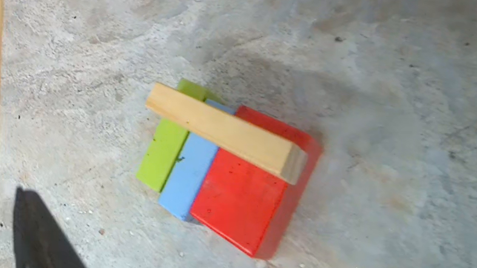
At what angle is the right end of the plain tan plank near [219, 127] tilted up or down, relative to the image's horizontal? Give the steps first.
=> Ends: right [302, 170]; left [150, 92]
Result: Down by 27 degrees
